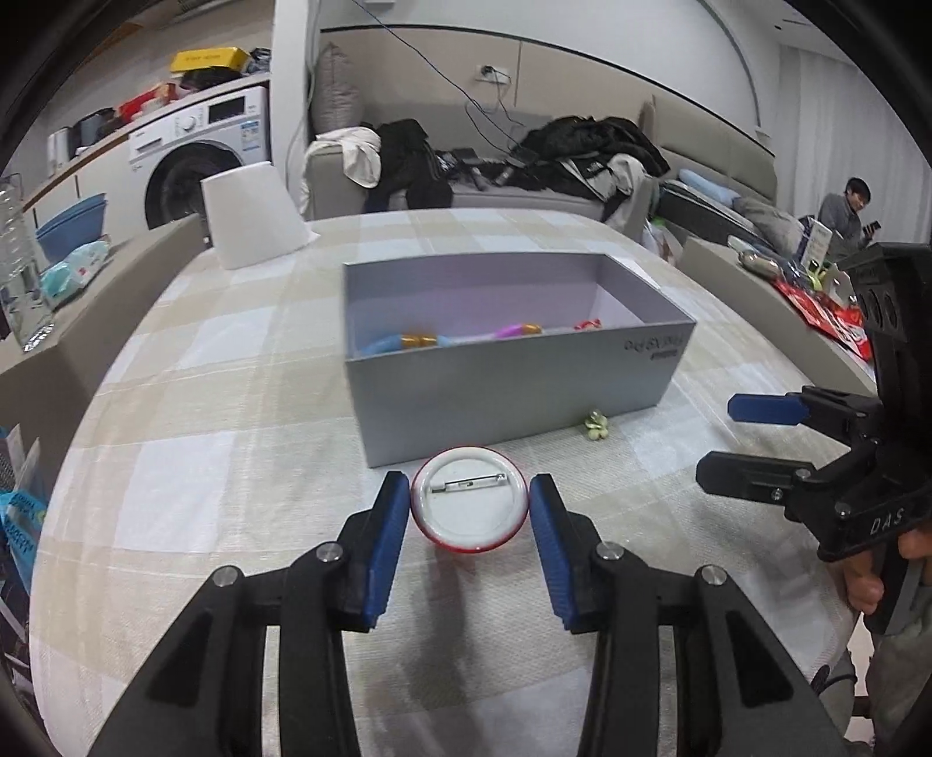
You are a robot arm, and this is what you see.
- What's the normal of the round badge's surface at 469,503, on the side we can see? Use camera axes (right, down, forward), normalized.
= [-0.01, -0.69, -0.73]
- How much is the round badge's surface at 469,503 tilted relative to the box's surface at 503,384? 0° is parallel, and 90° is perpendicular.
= 85 degrees.
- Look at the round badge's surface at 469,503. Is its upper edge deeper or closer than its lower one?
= Deeper.
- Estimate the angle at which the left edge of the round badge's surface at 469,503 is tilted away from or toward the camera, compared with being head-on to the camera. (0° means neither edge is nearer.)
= 0 degrees.
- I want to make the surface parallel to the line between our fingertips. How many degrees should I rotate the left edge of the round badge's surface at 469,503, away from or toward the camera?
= Turn it toward the camera by 1 degree.
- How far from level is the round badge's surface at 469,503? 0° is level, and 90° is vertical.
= 8 degrees.
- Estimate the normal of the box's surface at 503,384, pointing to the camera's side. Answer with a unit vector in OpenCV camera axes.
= [0.30, 0.62, -0.72]
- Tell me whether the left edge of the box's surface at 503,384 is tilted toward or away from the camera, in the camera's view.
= Toward the camera.
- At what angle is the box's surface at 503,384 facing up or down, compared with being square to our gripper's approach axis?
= Down by 28 degrees.
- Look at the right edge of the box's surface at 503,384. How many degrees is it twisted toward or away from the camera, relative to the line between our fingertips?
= Away from the camera by 17 degrees.
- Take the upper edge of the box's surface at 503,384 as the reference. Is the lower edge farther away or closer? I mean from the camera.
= Farther away.
